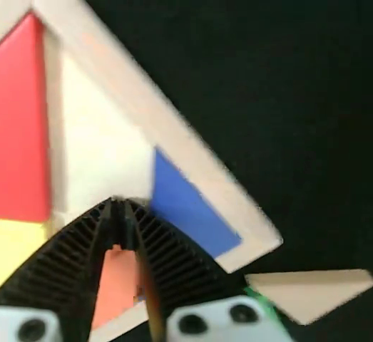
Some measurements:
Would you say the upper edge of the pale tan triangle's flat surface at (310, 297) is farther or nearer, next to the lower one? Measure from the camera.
Nearer
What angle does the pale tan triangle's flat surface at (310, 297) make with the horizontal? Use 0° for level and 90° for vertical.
4°
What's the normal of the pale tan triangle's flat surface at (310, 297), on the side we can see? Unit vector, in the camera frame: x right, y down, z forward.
(0.05, 0.49, -0.87)
